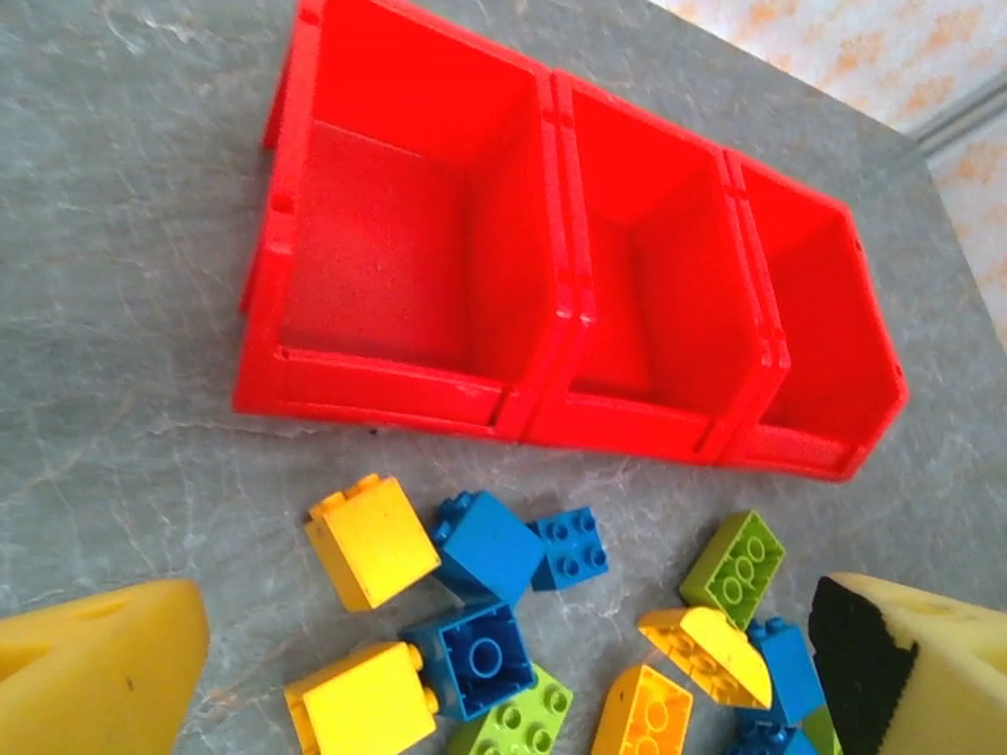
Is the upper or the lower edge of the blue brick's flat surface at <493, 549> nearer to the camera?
lower

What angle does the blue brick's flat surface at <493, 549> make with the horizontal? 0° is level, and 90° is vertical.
1 degree

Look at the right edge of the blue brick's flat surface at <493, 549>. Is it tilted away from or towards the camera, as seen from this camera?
away

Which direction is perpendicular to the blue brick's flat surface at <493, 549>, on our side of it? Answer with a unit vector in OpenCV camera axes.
[0.47, -0.36, -0.81]

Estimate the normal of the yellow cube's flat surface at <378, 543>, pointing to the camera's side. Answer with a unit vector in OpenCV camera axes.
[0.48, -0.36, -0.80]

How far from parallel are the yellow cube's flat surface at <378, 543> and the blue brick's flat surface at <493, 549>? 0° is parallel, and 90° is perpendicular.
1 degree

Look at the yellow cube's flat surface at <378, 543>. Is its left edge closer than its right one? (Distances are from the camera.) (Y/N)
Y

